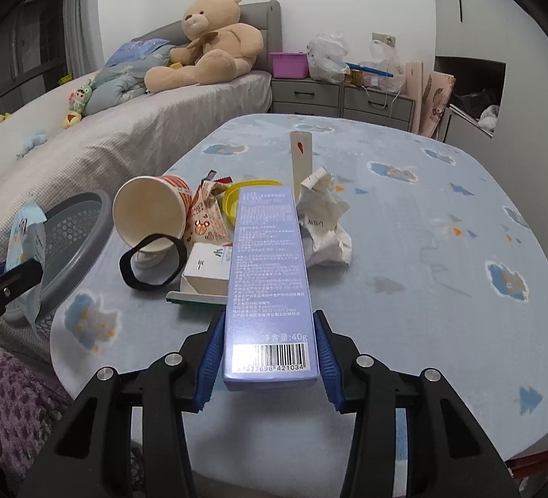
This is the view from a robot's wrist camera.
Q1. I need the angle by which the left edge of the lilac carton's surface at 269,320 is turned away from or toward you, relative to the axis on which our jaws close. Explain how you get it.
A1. Normal (right, down, forward): (-0.03, -0.76, -0.64)
Line between the fingertips: (1.00, 0.00, 0.02)
Result: 3 degrees away

